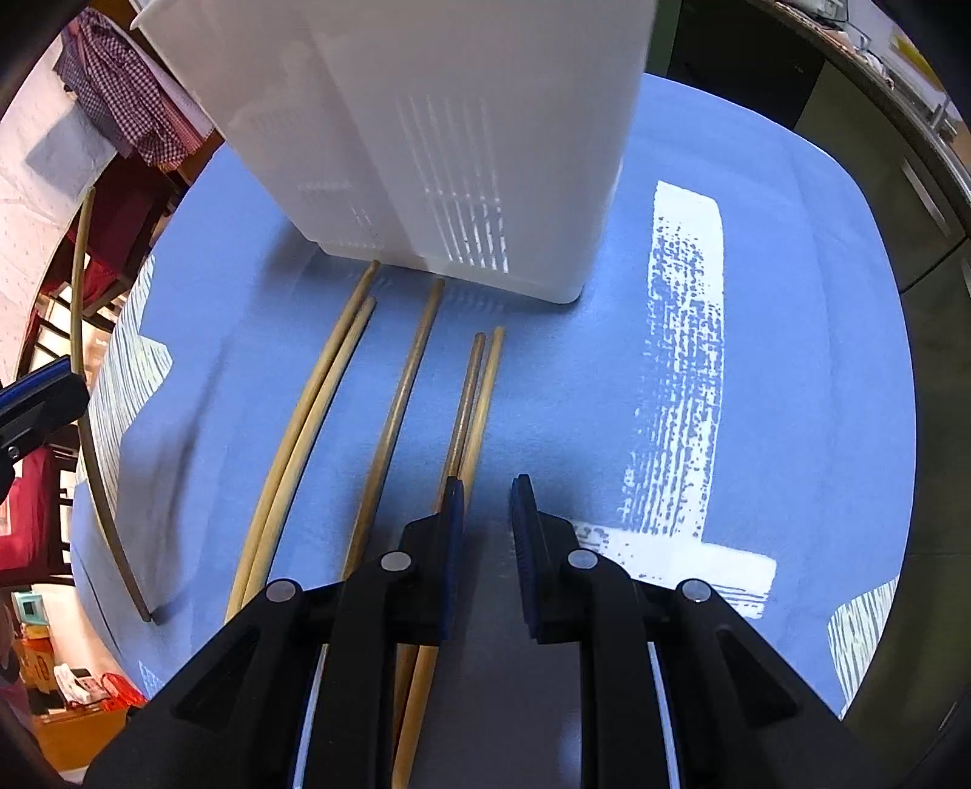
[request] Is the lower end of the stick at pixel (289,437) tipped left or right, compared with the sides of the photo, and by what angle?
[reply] left by 22°
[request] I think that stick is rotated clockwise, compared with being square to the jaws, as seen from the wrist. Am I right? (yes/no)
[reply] yes
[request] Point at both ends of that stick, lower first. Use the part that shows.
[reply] (230,623) and (378,262)
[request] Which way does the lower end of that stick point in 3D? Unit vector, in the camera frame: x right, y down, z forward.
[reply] [-0.39, 0.90, -0.20]
